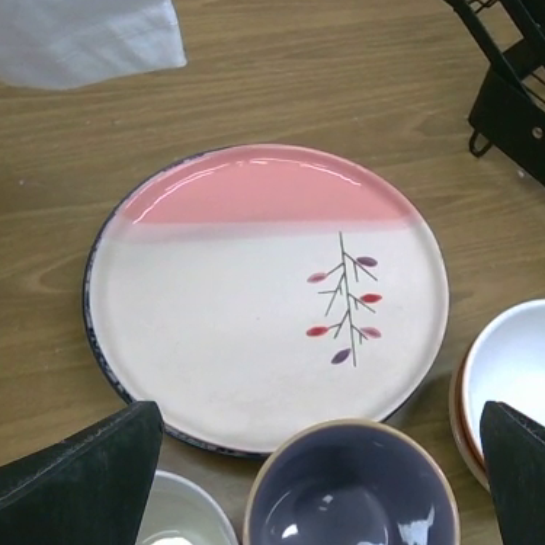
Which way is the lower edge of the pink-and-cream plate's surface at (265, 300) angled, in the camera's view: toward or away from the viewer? Toward the viewer.
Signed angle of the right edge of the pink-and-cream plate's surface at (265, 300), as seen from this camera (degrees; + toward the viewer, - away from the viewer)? 0
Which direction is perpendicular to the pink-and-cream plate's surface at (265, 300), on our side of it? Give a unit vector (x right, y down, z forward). x=0.02, y=-0.54, z=-0.84
